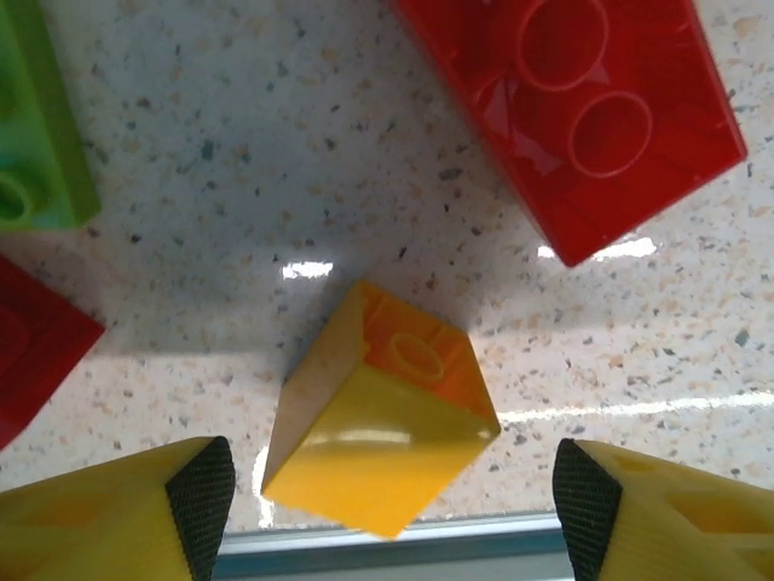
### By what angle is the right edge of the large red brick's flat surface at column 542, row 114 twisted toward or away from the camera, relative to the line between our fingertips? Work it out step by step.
Normal (right, down, forward): [0.06, 0.48, -0.88]
Line between the fingertips: [1.00, 0.00, -0.02]
Result: 4° away.

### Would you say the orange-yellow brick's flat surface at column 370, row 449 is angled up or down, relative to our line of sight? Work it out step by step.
Normal (right, down, forward): [0.06, 0.47, -0.88]
Result: Down.

